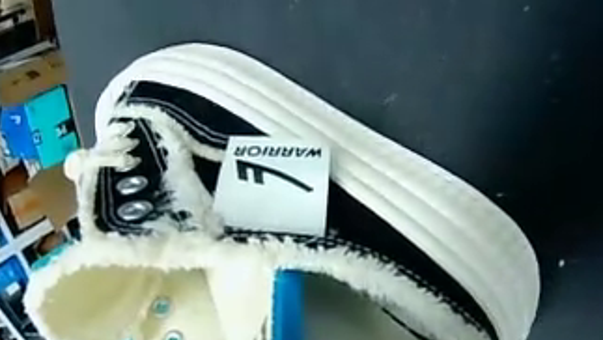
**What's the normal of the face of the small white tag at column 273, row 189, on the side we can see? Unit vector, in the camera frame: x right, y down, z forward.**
[-0.07, -0.58, -0.81]

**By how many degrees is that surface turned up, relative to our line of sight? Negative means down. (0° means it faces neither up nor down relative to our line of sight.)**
33

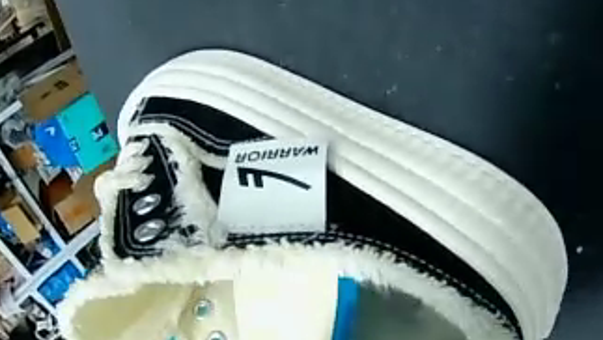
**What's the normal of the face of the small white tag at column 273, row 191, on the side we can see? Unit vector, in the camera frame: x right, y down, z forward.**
[-0.23, -0.49, -0.84]

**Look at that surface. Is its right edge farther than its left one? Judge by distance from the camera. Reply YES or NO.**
NO

